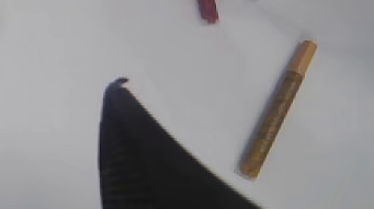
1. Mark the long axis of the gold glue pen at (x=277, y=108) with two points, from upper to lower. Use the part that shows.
(x=312, y=40) and (x=242, y=176)
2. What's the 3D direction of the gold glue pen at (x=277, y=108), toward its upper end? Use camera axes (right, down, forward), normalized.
(0.48, -0.85, 0.20)
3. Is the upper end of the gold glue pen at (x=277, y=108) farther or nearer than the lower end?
farther
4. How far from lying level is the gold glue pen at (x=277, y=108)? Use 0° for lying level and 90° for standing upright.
1 degree
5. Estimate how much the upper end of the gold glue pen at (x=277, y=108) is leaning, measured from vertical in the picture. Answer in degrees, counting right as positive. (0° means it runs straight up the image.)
27
